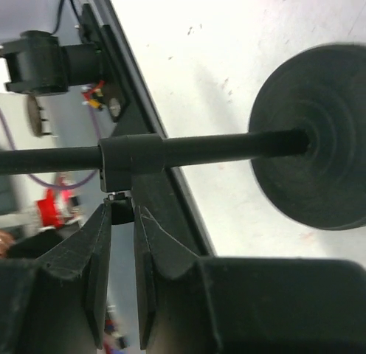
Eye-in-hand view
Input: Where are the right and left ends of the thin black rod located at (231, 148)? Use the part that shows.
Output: (308, 141) and (164, 153)
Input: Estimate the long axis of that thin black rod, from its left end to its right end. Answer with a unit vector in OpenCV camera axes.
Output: [0.86, -0.10, 0.51]
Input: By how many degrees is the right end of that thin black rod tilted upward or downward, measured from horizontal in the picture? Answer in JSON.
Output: {"direction": "up", "degrees": 5}
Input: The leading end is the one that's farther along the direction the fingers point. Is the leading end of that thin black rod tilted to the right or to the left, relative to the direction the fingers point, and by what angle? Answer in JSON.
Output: {"direction": "right", "degrees": 72}
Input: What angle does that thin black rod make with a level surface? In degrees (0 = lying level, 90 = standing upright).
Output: 81 degrees.
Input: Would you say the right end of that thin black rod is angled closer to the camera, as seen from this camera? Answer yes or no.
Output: No.
